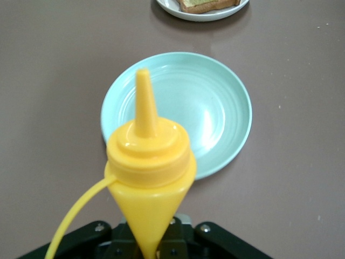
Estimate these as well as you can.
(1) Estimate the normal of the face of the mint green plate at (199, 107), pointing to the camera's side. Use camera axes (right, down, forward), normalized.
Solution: (-0.11, -0.40, -0.91)
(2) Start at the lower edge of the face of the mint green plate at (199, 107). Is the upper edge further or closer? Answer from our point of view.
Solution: further
